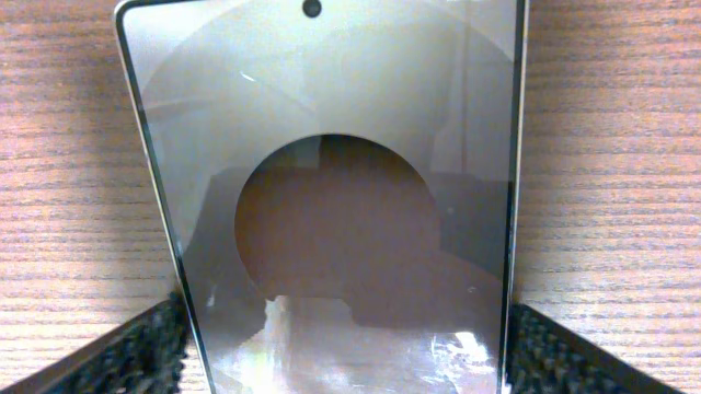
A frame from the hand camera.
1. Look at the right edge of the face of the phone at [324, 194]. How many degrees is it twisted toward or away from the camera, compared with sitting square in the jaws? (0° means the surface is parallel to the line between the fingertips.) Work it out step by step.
Normal (right, down, forward): (-0.04, 0.31, -0.95)
Line between the fingertips: (1.00, 0.01, -0.01)
Result: Toward the camera by 2 deg.
